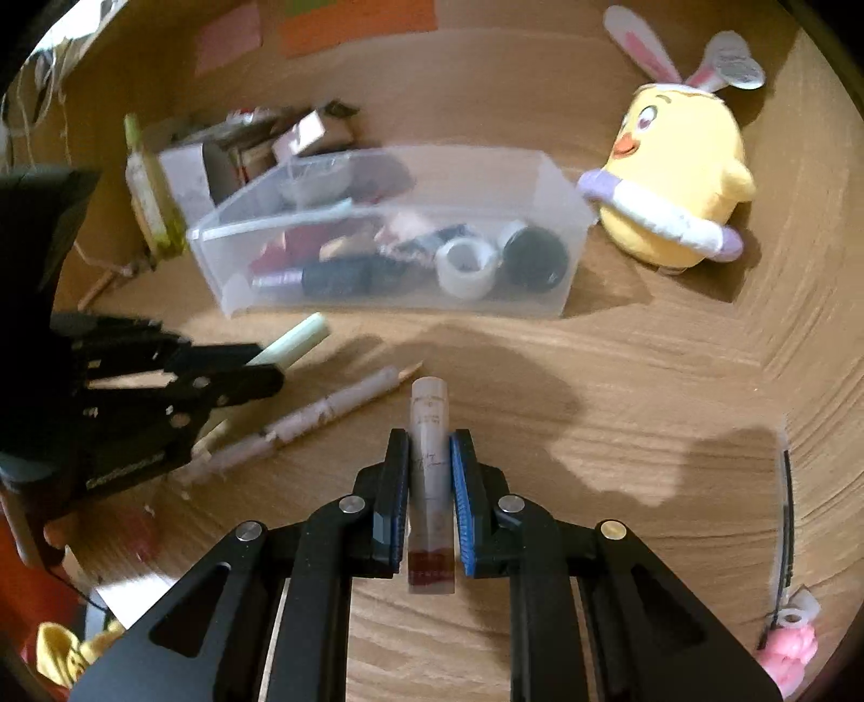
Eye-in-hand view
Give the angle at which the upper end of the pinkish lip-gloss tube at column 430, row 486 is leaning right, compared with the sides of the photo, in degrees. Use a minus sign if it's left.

-1

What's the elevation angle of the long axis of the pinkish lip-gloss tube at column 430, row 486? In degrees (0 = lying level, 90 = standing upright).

3°

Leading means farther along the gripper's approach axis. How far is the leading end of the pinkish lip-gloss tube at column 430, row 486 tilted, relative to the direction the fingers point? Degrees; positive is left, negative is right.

1

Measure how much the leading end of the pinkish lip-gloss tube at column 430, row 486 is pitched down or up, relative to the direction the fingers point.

Up by 36°

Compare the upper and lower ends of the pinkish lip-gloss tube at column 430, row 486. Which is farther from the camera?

The upper end

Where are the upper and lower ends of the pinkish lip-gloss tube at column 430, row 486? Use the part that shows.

column 427, row 376 and column 432, row 594

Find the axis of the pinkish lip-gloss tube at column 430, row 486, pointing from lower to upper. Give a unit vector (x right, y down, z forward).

(-0.03, -0.75, 0.66)

